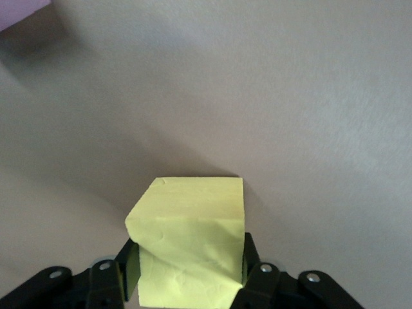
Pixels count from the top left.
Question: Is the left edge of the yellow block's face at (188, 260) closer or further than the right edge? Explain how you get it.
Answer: Normal (right, down, forward): (-0.10, 0.25, -0.96)
Result: Further.

